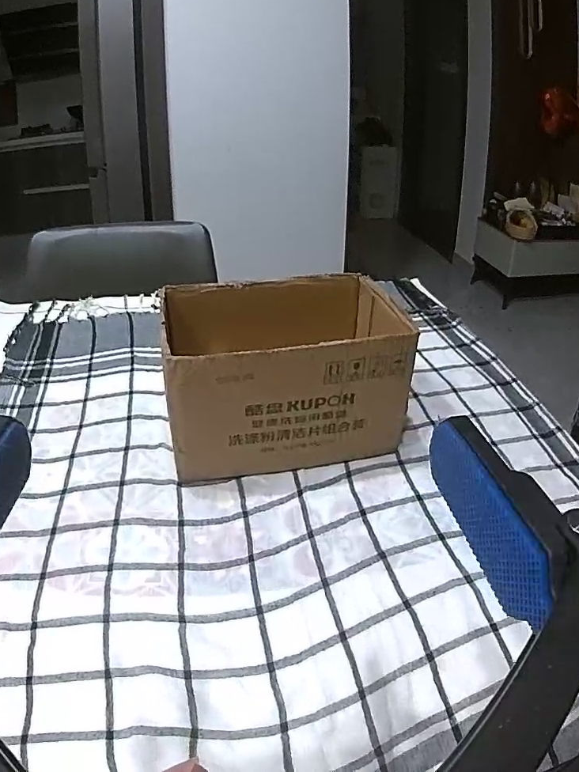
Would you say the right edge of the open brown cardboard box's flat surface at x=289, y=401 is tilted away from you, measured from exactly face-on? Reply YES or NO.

YES

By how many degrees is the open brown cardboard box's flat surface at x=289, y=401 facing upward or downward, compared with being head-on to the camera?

down by 39 degrees

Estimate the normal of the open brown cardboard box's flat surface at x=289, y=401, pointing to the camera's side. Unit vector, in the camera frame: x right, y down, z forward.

[0.23, 0.59, -0.78]

